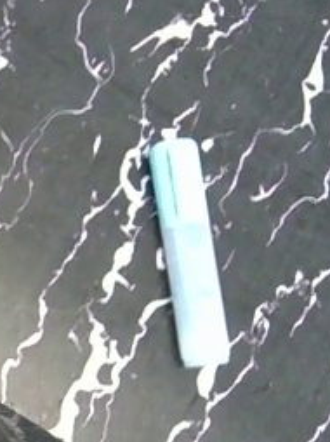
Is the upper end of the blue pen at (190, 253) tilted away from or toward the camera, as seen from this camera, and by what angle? away by 2 degrees
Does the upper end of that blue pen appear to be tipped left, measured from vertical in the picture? yes
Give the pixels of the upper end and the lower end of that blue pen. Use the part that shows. (173, 139) and (207, 366)
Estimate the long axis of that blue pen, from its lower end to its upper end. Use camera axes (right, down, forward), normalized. [-0.16, -0.98, 0.08]
